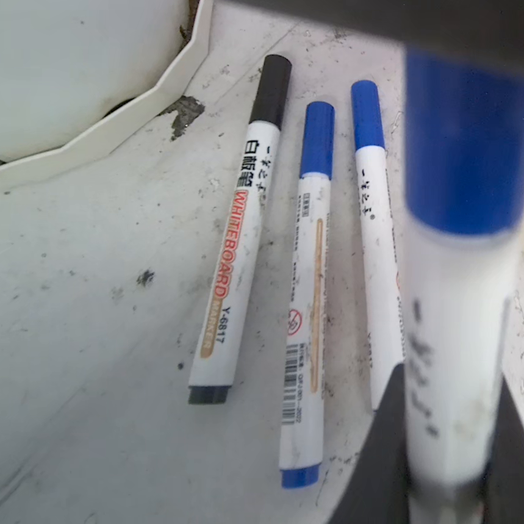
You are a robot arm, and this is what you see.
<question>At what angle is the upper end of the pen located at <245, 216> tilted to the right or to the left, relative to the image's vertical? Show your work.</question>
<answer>Ends: upper <279, 55>; lower <206, 404>
Result: Right by 12°</answer>
